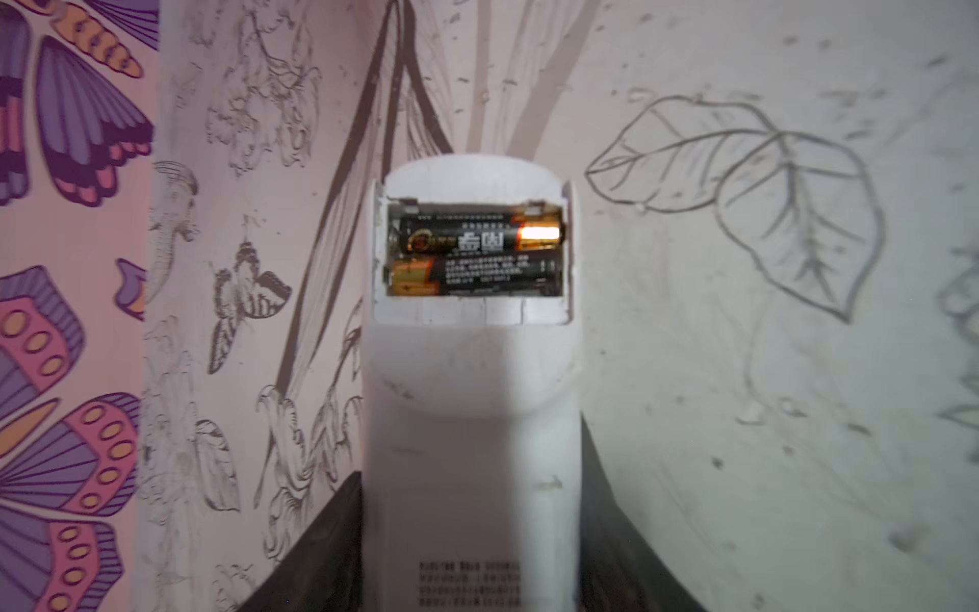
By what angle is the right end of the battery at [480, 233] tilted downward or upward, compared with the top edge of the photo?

0°.

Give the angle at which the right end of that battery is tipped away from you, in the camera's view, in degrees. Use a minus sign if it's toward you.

-2

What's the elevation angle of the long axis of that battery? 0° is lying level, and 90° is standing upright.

28°.

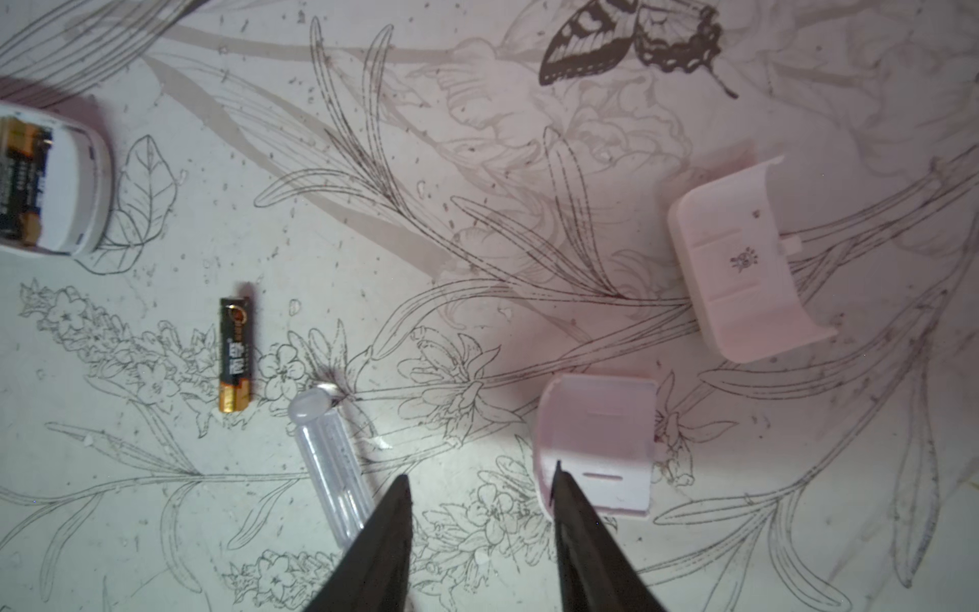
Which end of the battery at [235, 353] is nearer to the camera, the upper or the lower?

Upper.

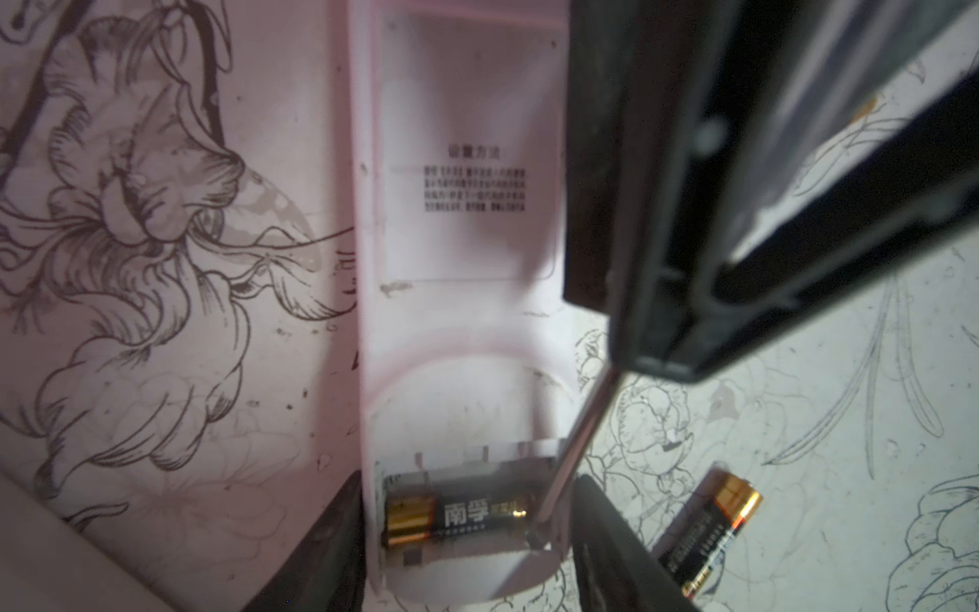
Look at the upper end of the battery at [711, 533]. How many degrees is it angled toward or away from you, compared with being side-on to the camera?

0°.

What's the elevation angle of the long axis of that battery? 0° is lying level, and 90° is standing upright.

0°.

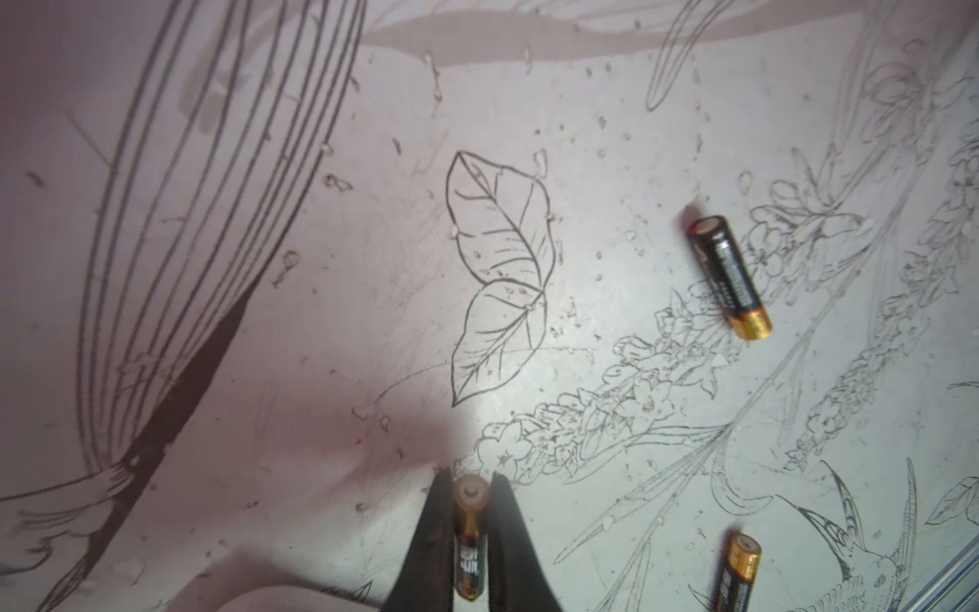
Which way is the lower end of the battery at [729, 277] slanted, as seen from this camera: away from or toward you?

Away.

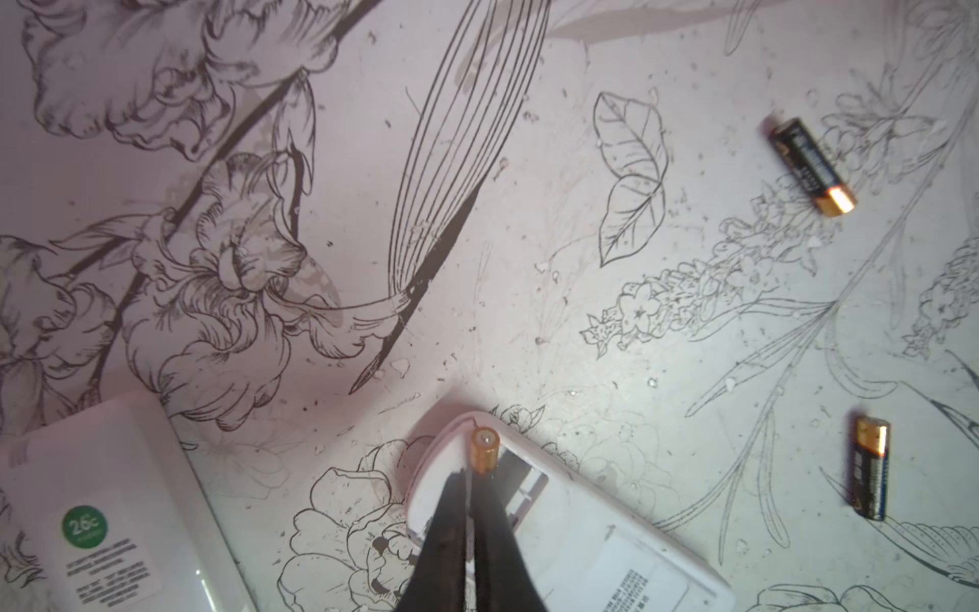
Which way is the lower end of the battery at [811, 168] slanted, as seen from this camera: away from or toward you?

Away.

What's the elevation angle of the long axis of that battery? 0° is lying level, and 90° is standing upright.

0°.

